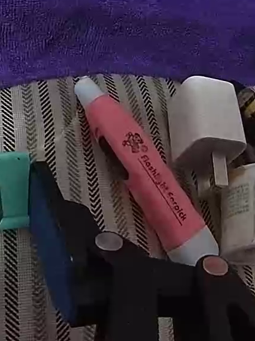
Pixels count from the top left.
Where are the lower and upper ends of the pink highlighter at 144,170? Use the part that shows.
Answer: 201,266 and 80,77
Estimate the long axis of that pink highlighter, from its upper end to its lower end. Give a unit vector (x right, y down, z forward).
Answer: [0.55, 0.82, -0.14]
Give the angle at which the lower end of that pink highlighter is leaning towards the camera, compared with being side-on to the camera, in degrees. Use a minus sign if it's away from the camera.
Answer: 7
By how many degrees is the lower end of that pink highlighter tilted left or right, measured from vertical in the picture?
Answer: right by 33 deg
